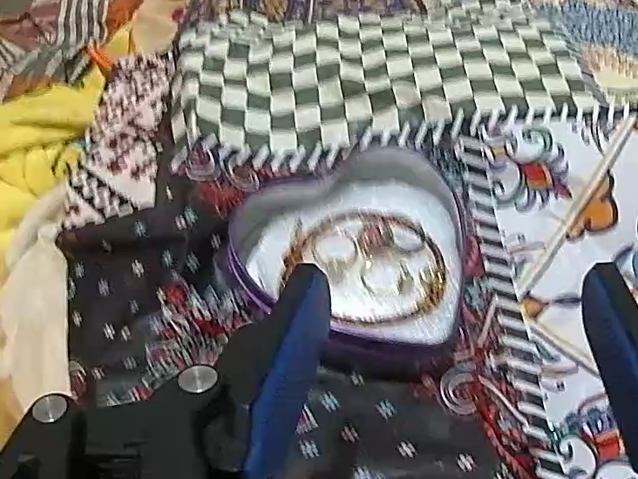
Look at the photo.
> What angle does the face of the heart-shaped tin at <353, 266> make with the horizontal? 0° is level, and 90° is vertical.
5°.
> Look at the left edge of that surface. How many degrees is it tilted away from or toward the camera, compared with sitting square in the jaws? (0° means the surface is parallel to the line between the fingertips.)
6° toward.
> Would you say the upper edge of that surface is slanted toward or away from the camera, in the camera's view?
Away.
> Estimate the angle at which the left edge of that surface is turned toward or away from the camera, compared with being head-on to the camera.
2° away.
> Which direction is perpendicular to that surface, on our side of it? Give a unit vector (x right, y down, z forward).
(-0.07, -0.56, -0.83)
